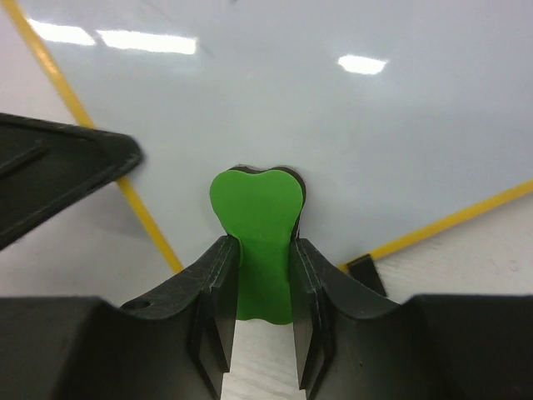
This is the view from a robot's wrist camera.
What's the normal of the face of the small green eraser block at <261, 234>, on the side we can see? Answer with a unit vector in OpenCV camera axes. (-0.11, 0.18, -0.98)
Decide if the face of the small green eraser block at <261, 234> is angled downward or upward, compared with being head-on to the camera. Downward.
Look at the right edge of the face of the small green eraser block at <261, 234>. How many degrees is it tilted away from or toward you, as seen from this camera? Toward me by 8 degrees.
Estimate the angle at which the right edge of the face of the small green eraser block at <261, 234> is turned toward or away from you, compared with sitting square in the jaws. Toward me by 7 degrees.
